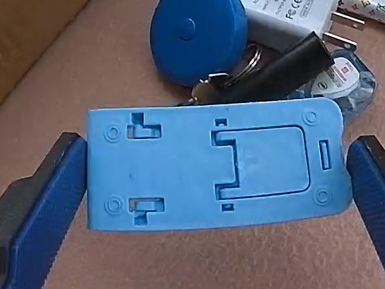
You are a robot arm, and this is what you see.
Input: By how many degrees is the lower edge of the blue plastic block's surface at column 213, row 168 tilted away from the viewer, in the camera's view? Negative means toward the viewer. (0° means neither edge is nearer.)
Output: -6
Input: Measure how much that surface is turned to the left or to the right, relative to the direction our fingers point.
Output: right by 5 degrees
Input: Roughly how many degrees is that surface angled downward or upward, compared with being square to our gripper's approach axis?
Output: up by 40 degrees
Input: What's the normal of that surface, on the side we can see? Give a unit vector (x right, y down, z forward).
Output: [0.02, -0.16, -0.99]
